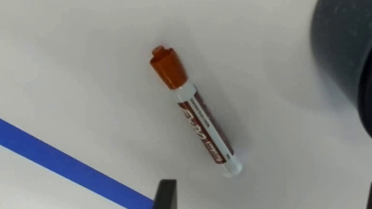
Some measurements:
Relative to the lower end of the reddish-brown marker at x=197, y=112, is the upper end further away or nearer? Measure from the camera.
Nearer
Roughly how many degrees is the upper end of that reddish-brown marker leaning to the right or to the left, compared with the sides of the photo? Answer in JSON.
{"direction": "left", "degrees": 32}
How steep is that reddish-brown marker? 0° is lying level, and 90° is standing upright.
1 deg
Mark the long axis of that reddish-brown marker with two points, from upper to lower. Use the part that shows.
x=157, y=47 and x=236, y=175
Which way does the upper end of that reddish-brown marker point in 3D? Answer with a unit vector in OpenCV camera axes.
(-0.48, -0.77, -0.42)
